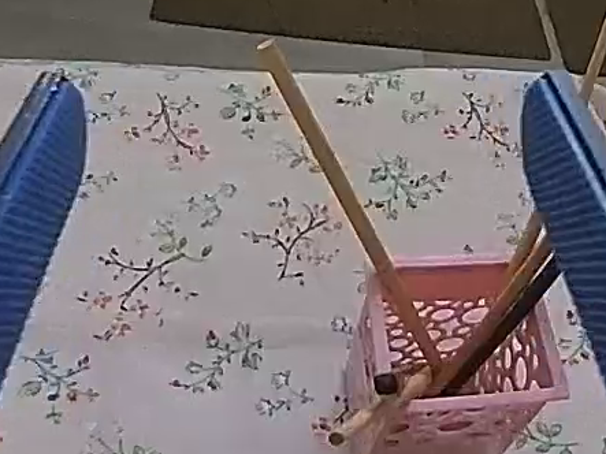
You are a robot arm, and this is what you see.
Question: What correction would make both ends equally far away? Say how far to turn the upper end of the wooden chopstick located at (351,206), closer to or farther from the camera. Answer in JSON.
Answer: {"turn": "farther", "degrees": 28}

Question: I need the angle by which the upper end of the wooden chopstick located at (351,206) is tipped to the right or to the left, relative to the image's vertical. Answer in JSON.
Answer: {"direction": "left", "degrees": 28}

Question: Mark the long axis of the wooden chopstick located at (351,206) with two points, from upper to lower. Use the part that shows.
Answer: (265,40) and (439,369)

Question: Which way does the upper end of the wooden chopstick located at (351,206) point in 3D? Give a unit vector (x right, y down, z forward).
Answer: (-0.42, -0.79, -0.45)

